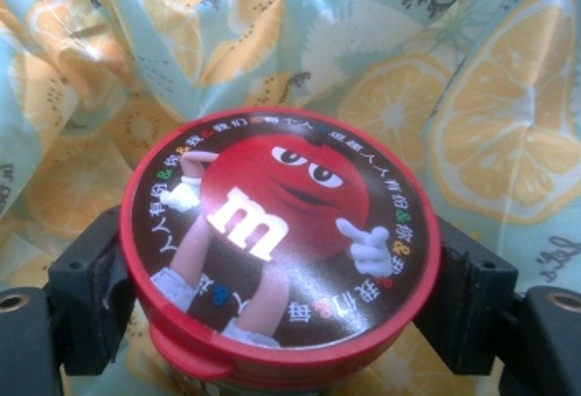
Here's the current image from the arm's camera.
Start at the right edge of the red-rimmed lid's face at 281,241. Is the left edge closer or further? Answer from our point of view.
closer
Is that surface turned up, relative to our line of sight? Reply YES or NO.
YES
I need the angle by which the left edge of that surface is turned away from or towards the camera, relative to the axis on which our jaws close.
2 degrees towards
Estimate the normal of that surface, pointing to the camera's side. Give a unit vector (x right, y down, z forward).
x=0.17, y=-0.65, z=-0.75
